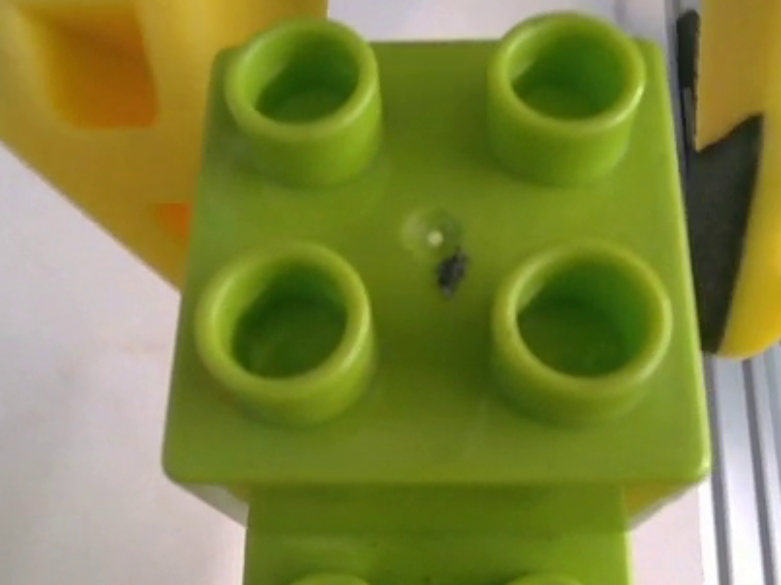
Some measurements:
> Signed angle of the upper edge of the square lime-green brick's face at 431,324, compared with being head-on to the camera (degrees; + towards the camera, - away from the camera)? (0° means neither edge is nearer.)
-22
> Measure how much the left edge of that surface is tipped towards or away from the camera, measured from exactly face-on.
2° away
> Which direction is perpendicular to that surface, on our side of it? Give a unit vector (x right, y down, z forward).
x=-0.08, y=-0.41, z=-0.91
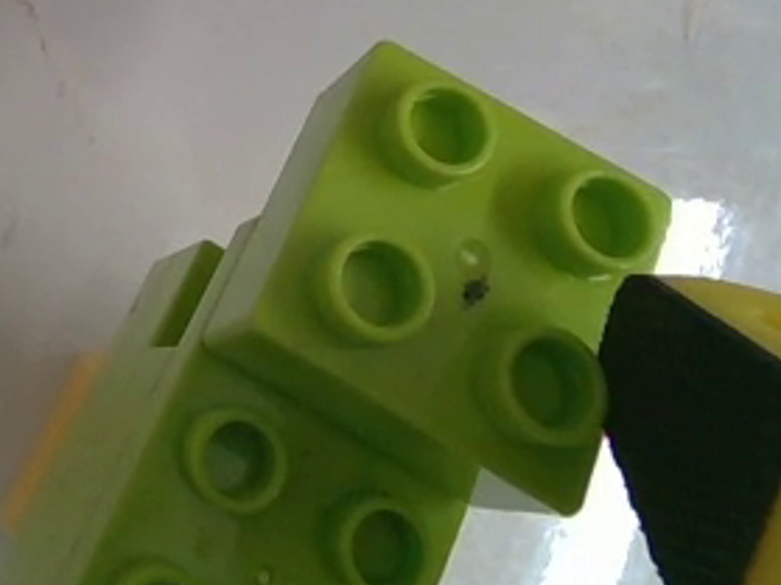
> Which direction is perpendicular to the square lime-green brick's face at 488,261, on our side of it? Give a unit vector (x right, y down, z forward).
x=0.33, y=-0.08, z=-0.94
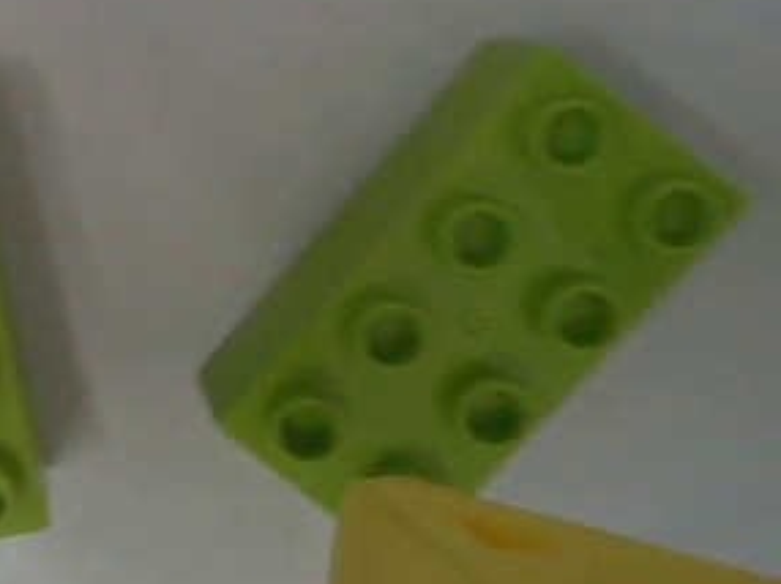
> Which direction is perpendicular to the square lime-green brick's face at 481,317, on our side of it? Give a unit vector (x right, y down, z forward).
x=0.30, y=0.25, z=-0.92
